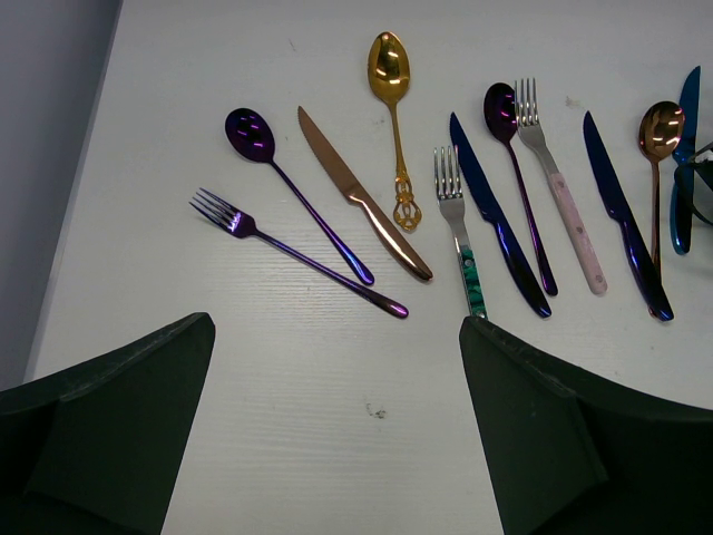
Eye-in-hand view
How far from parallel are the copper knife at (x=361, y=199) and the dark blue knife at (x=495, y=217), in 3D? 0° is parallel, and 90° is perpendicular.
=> 16 degrees.
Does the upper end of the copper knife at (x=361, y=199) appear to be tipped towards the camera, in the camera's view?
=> No.
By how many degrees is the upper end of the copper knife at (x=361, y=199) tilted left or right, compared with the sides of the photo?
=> 38 degrees left.
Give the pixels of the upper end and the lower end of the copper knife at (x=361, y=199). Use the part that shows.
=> (x=293, y=111) and (x=426, y=282)
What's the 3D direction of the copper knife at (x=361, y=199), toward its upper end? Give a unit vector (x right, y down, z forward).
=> [-0.57, -0.78, 0.27]
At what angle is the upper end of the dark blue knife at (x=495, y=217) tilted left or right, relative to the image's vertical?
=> 26 degrees left.
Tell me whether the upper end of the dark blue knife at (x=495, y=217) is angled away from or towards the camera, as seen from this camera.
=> Away from the camera.
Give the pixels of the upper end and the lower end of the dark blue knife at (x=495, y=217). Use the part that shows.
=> (x=446, y=117) and (x=543, y=318)
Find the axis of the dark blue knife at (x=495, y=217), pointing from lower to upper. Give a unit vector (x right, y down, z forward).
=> [-0.32, -0.90, 0.30]
